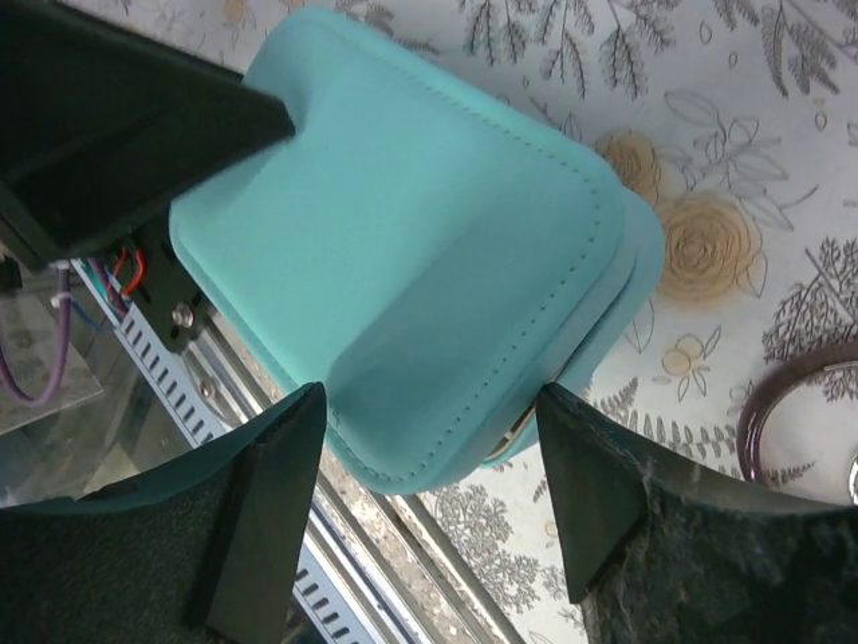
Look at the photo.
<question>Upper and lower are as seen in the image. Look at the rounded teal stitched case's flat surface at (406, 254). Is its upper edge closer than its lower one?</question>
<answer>no</answer>
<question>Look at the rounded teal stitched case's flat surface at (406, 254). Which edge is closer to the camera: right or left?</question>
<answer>right</answer>
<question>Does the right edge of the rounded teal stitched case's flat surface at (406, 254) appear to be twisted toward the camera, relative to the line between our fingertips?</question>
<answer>yes</answer>
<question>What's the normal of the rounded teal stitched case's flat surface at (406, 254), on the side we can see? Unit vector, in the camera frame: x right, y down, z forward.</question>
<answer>x=-0.46, y=-0.14, z=-0.88</answer>
